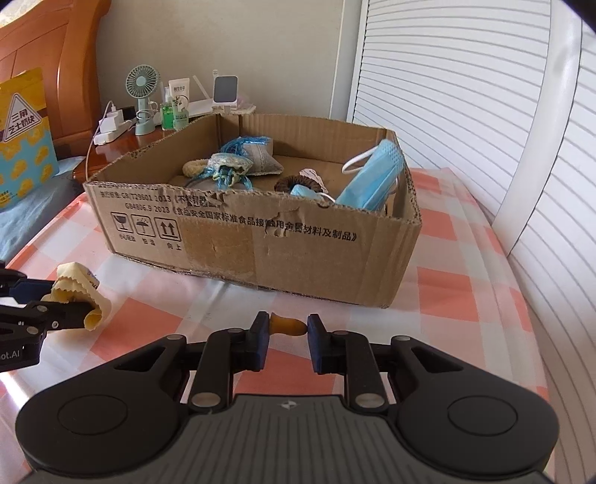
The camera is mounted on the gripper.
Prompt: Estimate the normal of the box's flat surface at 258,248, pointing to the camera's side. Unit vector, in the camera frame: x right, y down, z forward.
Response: [-0.20, 0.60, -0.77]

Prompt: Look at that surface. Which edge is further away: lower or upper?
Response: The lower edge

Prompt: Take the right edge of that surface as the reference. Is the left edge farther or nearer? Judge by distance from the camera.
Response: Farther

